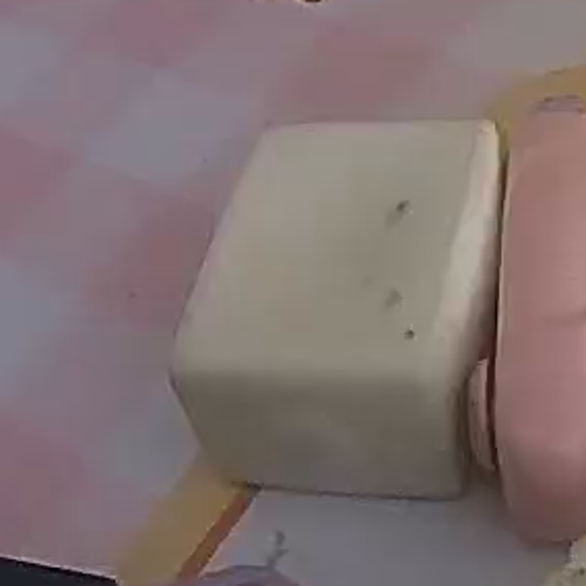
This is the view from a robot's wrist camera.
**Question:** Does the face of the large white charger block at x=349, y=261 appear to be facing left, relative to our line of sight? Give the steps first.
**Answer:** Normal (right, down, forward): [-0.24, -0.64, -0.73]
Result: Yes

